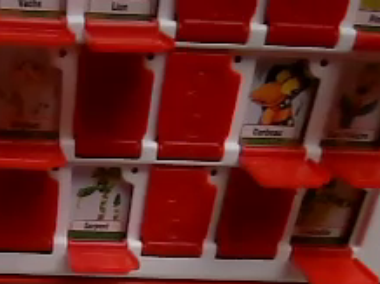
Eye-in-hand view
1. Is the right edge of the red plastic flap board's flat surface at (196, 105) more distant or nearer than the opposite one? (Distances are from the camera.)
more distant
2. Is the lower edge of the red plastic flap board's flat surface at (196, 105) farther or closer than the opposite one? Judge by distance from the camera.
farther
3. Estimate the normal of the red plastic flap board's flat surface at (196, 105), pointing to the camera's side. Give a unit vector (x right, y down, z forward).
[0.26, 0.23, -0.94]
